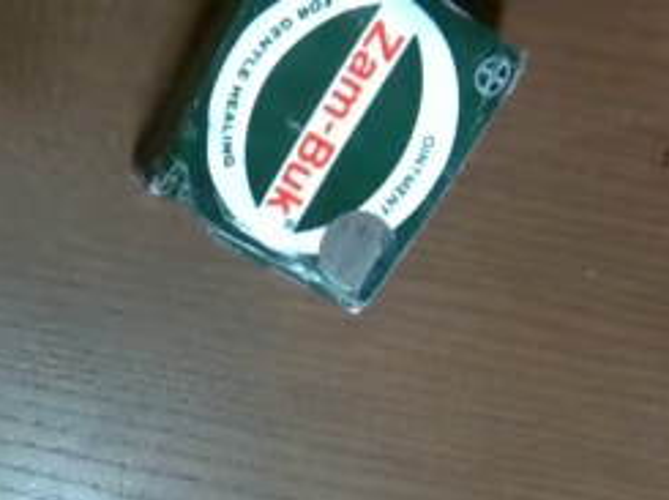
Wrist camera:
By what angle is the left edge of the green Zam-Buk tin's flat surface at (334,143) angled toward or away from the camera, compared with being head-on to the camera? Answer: toward by 14 degrees
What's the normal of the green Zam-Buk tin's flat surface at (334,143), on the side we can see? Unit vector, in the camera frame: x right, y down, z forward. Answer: x=0.24, y=0.23, z=-0.94
